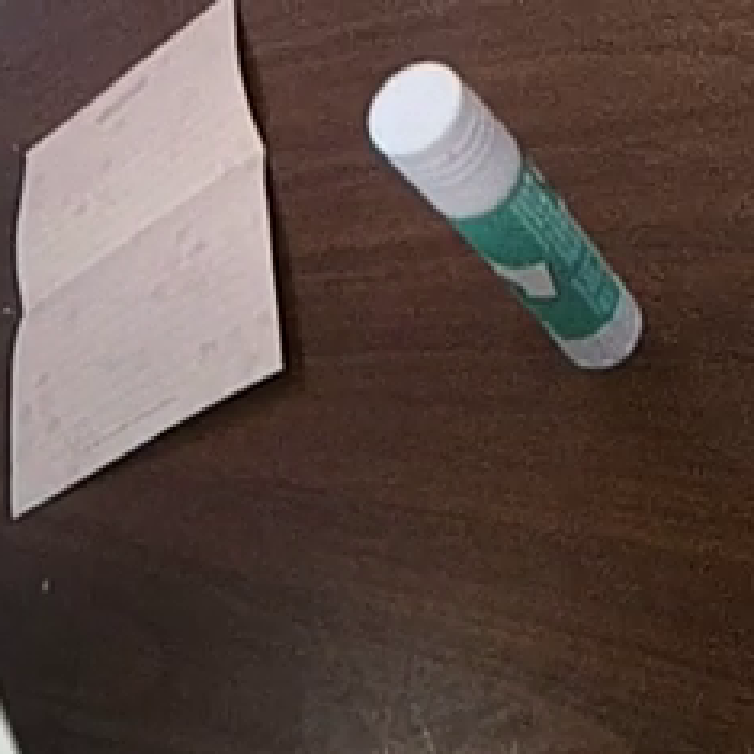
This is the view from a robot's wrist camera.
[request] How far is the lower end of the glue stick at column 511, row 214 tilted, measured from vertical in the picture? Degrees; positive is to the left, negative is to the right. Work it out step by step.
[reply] Ends: lower column 621, row 360; upper column 389, row 79
Result: -40
